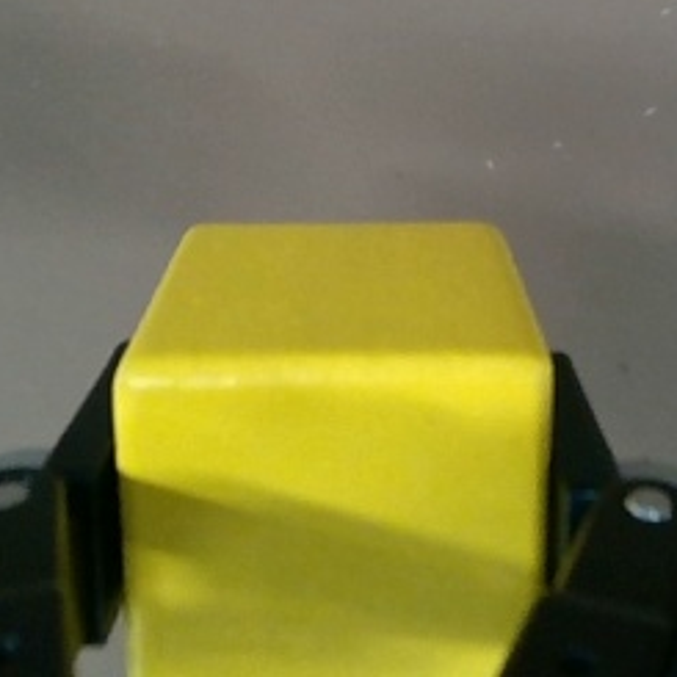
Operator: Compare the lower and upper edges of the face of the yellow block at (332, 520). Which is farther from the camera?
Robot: the lower edge
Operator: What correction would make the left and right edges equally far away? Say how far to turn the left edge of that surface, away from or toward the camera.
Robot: turn it toward the camera by 2°
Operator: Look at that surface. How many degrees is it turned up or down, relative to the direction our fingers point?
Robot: down by 1°
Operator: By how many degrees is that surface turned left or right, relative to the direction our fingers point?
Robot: right by 2°
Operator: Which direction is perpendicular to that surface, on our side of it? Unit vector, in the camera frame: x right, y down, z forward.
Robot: (-0.03, 0.40, -0.91)
